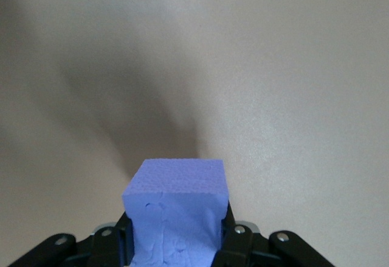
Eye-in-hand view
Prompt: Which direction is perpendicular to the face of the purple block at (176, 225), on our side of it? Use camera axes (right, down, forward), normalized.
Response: x=-0.03, y=0.23, z=-0.97

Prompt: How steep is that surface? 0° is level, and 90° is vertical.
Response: 4 degrees

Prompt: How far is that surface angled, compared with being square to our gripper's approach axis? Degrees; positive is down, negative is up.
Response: 4

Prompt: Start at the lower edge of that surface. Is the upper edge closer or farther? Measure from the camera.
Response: closer

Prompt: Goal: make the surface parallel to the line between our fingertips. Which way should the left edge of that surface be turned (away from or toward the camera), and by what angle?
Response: turn it toward the camera by 2 degrees

